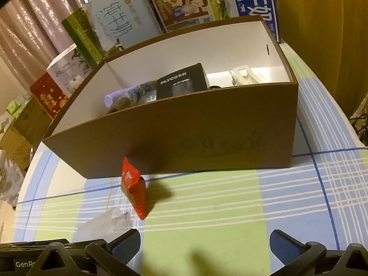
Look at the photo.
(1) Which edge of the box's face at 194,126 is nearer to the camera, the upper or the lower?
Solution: Upper
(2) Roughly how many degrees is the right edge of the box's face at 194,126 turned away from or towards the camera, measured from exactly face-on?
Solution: Towards by 11 degrees
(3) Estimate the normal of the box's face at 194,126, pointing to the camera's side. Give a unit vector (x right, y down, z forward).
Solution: x=-0.16, y=0.76, z=-0.63
